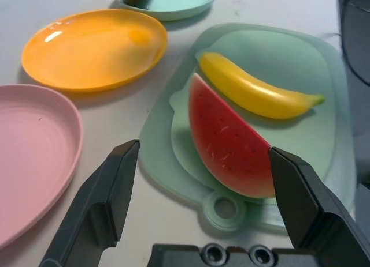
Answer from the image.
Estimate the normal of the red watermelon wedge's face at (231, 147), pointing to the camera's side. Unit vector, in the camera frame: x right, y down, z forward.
(-0.80, 0.08, -0.60)

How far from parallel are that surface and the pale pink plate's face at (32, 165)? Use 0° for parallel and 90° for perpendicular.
62°

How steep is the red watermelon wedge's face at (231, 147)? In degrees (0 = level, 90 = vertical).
65°

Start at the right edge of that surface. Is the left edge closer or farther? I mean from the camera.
farther

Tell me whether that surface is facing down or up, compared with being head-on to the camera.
down

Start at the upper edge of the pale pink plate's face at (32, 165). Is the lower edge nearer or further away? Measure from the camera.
nearer

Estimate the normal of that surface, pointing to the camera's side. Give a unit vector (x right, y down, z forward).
(-0.05, -0.60, -0.80)

